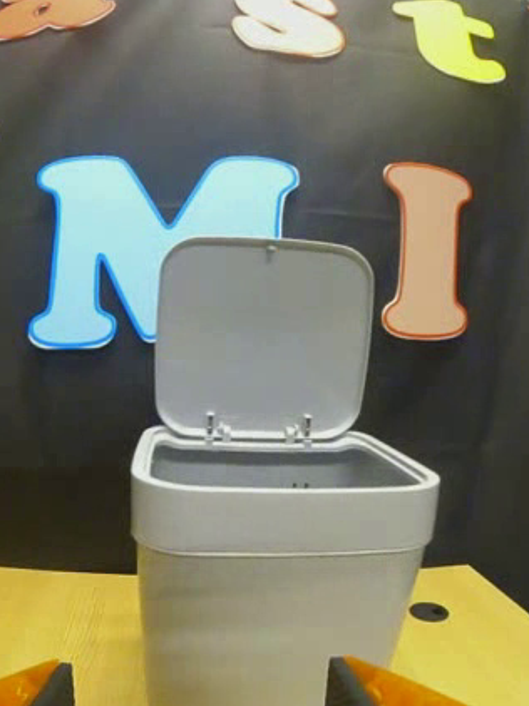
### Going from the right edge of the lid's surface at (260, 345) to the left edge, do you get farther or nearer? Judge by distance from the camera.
nearer

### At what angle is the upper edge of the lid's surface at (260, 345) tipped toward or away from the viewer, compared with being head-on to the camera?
toward by 10 degrees

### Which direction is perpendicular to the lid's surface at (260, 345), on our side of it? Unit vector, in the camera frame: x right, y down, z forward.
(0.18, 0.18, -0.97)

